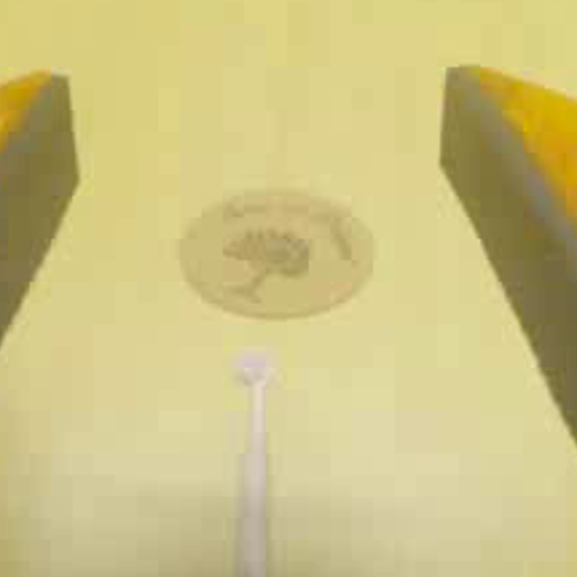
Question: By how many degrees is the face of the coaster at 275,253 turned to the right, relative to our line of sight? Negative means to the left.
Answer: -1

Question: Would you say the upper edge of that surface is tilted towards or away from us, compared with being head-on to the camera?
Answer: Away.

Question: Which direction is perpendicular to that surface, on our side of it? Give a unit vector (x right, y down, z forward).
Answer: (-0.01, -0.42, -0.91)

